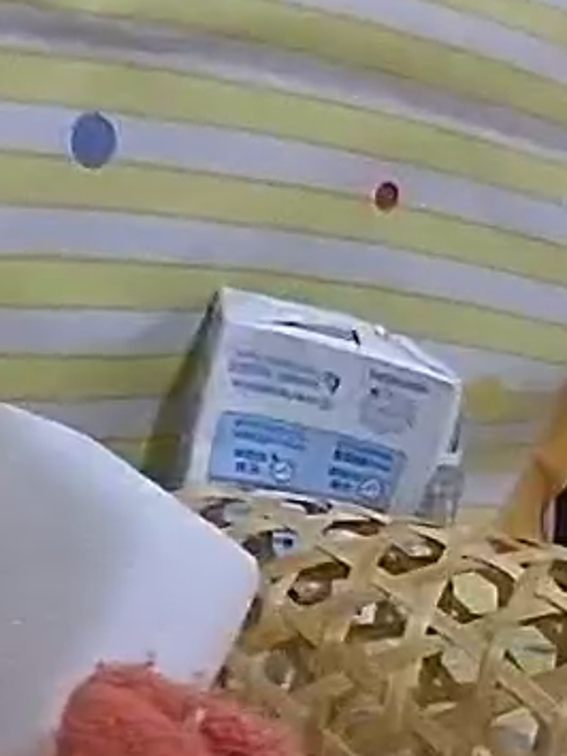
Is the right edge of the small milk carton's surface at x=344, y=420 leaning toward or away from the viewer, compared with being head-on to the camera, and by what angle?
6 degrees away.
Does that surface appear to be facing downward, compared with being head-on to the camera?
Yes.
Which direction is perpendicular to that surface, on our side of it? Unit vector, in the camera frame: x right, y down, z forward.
(0.06, 0.43, -0.90)
